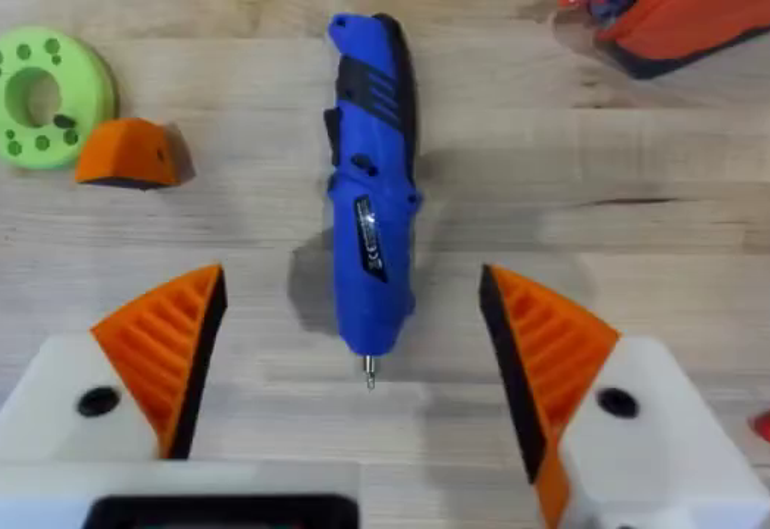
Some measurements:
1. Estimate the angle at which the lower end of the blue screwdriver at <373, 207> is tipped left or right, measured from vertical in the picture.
0 degrees.
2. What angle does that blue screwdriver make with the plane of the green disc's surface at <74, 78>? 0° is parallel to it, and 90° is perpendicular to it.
3 degrees.
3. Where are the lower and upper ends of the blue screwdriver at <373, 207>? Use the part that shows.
<371, 388> and <375, 14>
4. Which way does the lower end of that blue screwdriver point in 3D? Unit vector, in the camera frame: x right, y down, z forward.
x=-0.01, y=1.00, z=0.05
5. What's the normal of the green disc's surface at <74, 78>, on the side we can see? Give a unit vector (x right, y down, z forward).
x=-0.02, y=0.11, z=-0.99
